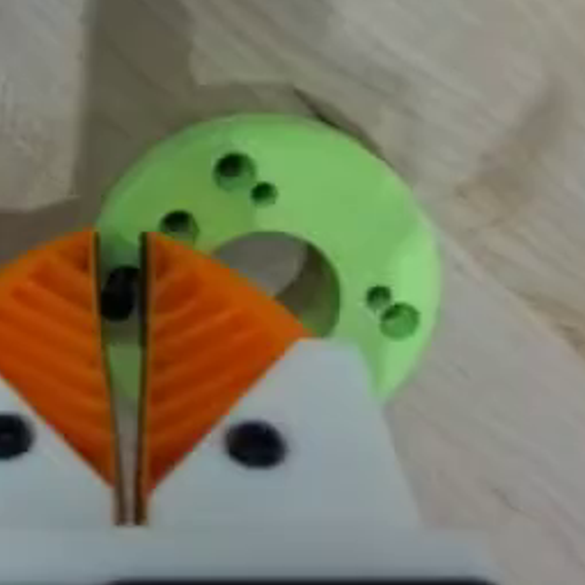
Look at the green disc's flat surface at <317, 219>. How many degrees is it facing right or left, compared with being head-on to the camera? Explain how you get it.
Normal (right, down, forward): x=0.22, y=0.40, z=-0.89
Result: 16° right
